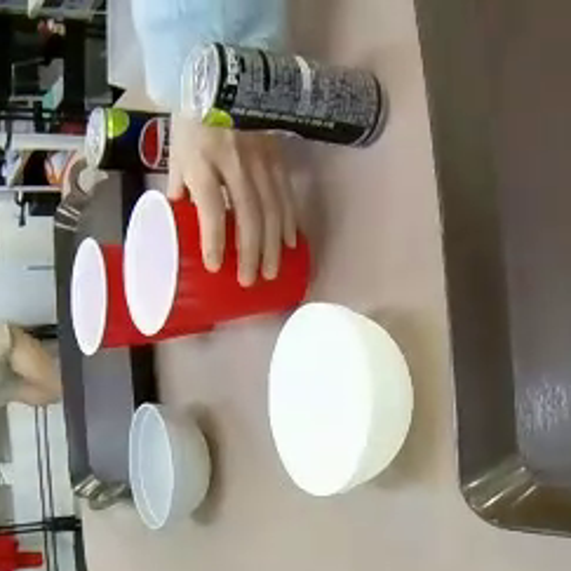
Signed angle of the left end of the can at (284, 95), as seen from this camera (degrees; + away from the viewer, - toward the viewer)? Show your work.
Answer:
Ends: left (183, 77); right (384, 117)
Axis, right to left (right, down, forward): [-0.86, -0.07, -0.50]
Result: -28
